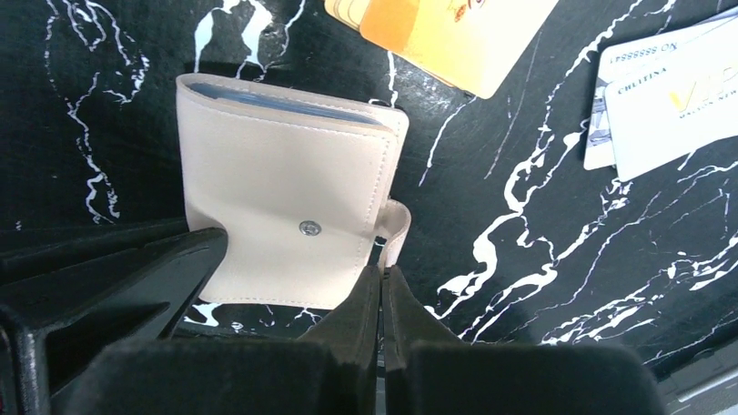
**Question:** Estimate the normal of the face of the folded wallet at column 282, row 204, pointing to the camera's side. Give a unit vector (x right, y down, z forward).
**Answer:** [0.02, 0.62, -0.79]

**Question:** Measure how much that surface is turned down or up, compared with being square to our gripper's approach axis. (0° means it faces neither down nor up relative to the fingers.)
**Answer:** 10° up

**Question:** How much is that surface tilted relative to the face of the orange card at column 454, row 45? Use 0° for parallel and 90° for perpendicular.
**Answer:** 4°

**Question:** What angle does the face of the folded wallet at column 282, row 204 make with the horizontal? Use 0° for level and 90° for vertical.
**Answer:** 4°

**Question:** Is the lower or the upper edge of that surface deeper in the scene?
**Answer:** lower

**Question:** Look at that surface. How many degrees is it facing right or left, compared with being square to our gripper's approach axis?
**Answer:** 2° right

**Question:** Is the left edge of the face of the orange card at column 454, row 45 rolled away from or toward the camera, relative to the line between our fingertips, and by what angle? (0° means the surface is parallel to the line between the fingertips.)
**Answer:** 6° toward

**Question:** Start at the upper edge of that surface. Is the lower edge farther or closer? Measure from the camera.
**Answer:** farther

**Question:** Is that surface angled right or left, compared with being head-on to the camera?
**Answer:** right

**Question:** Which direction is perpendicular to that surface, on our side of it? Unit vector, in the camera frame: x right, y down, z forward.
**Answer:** [0.08, 0.62, -0.78]

